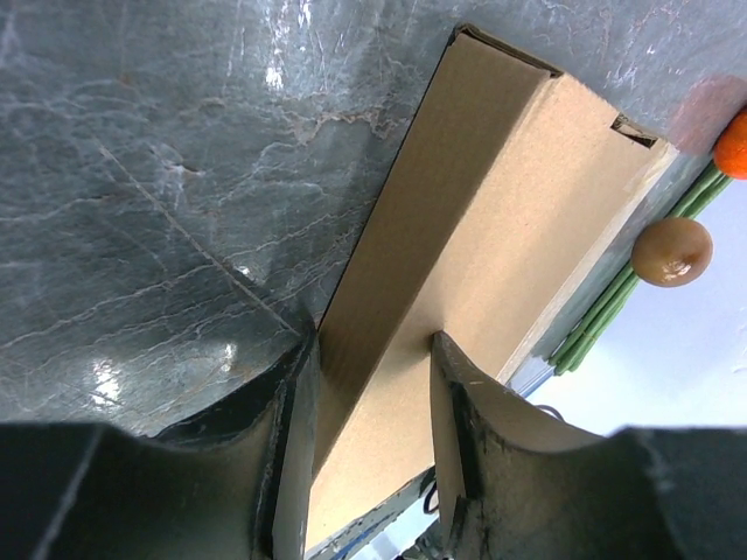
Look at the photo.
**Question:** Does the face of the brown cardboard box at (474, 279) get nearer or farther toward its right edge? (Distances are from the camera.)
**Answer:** Farther

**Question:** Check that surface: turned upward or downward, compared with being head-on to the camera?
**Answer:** Down

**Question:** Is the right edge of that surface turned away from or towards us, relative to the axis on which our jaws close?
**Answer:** Away

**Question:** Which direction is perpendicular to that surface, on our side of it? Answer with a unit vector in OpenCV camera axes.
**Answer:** x=0.60, y=0.60, z=-0.53

